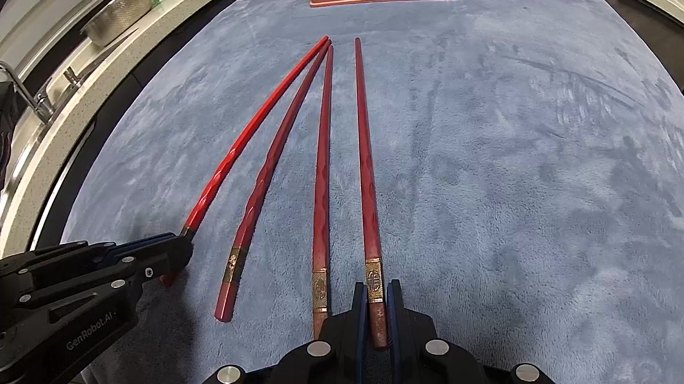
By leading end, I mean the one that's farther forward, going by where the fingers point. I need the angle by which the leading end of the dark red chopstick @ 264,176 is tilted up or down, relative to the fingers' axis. up by 49°
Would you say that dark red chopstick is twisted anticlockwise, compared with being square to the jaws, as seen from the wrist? no
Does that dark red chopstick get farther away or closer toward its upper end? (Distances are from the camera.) farther away
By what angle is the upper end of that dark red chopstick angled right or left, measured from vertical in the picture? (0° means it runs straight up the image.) right by 21°
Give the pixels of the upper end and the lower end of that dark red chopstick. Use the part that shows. 330,40 and 220,321
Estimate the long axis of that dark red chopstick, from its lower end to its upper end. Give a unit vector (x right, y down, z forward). x=0.20, y=-0.85, z=0.50
